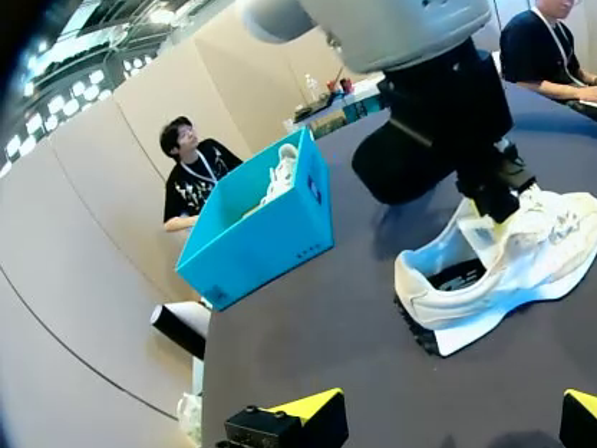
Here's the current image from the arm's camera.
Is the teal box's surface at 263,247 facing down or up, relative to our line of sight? Down
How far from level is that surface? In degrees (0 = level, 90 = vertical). 89 deg
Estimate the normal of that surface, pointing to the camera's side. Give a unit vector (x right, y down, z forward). [0.00, 0.56, -0.83]
